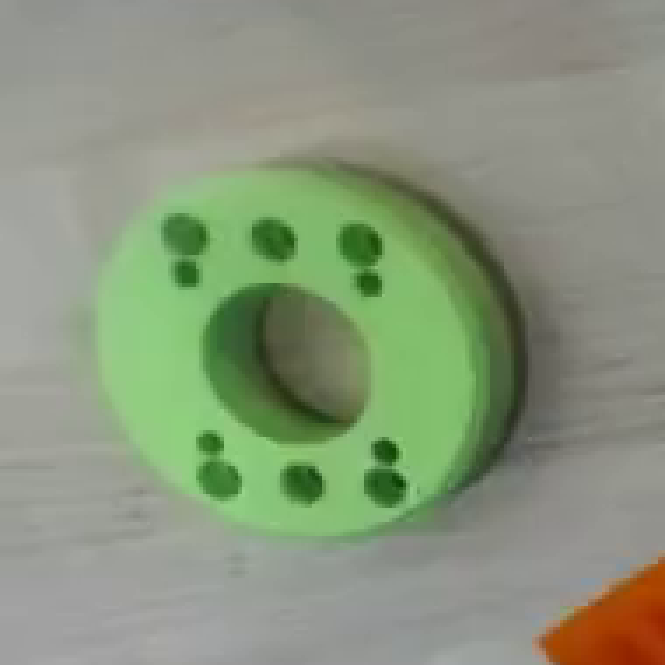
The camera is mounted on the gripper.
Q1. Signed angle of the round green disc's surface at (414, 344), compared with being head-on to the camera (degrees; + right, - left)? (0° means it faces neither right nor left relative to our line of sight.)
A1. -27

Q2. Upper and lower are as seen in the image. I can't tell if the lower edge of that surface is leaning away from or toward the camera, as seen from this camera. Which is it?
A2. Away.

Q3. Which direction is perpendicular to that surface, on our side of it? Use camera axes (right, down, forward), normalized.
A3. x=-0.49, y=0.18, z=-0.85

